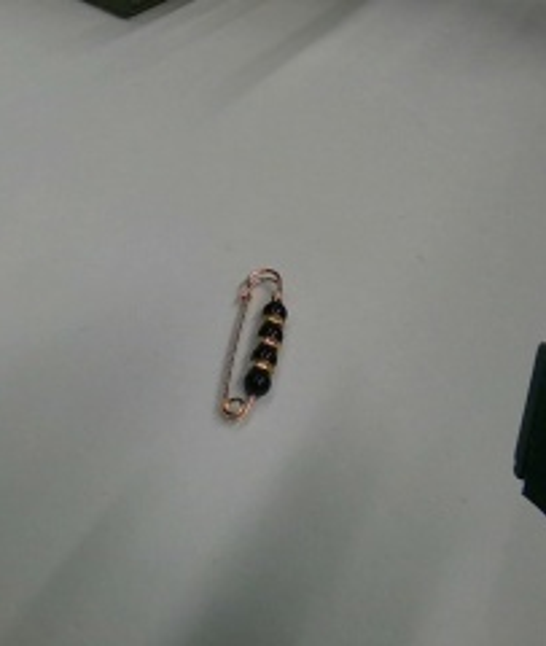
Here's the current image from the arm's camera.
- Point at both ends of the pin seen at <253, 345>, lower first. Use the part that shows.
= <237, 421> and <269, 269>
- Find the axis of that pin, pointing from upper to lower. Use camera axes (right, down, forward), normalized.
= (-0.14, 0.74, -0.65)
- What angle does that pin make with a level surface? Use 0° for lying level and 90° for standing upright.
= 0°
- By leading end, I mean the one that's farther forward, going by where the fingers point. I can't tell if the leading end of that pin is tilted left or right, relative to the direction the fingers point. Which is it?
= Right
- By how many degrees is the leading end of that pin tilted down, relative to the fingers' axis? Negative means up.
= -32
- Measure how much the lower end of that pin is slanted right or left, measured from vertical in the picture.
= 12° left
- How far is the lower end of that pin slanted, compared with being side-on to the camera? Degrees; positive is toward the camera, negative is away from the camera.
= 39
